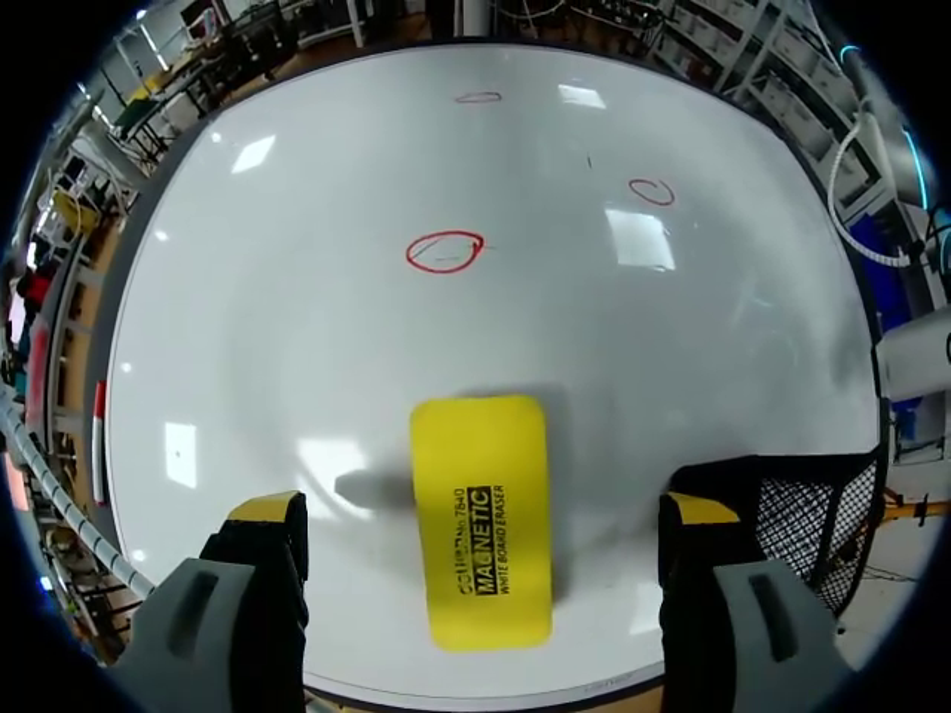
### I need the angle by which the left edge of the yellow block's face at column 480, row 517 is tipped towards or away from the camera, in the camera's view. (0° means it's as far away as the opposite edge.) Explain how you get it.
Normal (right, down, forward): x=-0.06, y=-0.24, z=-0.97
Result: Away from the camera by 2°.

